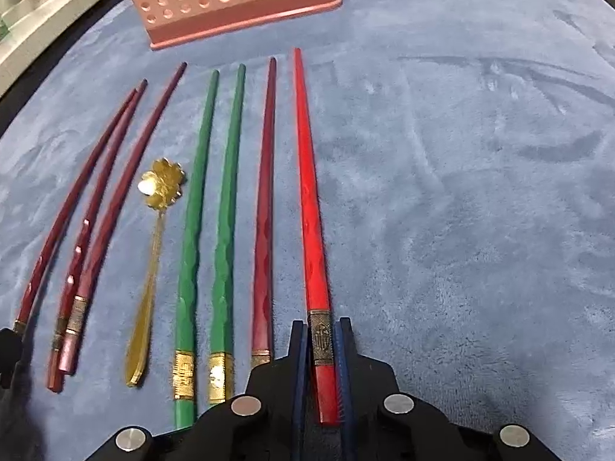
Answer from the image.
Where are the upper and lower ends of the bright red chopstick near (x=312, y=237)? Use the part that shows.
(x=297, y=48) and (x=329, y=426)
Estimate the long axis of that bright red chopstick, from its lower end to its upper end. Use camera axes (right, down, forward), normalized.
x=-0.06, y=-0.80, z=0.60
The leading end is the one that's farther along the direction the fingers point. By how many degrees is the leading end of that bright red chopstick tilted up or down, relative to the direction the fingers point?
40° up
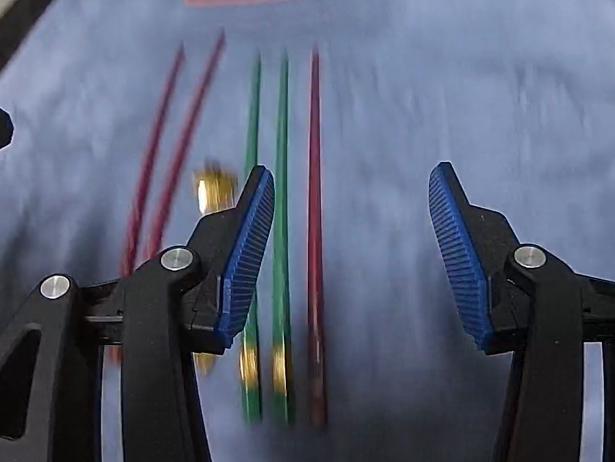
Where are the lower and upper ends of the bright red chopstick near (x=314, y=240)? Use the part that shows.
(x=318, y=426) and (x=316, y=49)
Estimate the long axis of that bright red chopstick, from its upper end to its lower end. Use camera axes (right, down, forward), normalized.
x=-0.01, y=0.93, z=-0.37
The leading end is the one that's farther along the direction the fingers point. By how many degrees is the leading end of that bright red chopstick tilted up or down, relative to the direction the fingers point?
32° up
